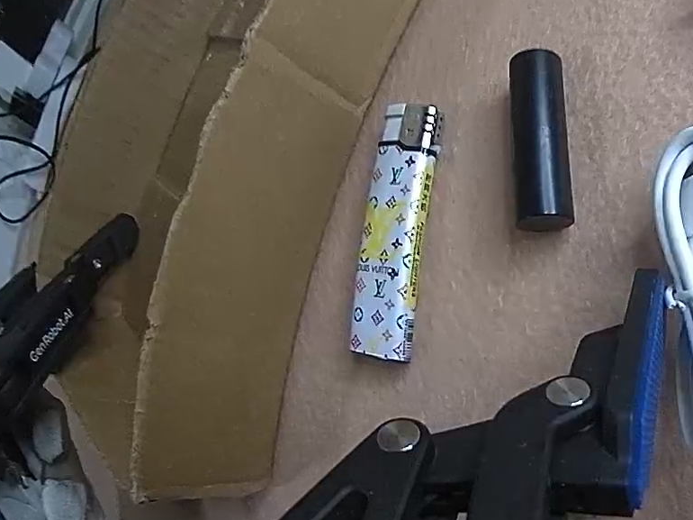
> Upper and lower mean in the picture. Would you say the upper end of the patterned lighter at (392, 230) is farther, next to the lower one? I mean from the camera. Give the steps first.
Ends: upper (415, 101); lower (380, 360)
Axis, lower to upper (right, down, forward): x=0.16, y=-0.98, z=0.10
Result: yes
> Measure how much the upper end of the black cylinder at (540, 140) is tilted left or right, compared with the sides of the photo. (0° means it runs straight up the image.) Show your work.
Ends: upper (536, 48); lower (547, 232)
Result: left by 3°
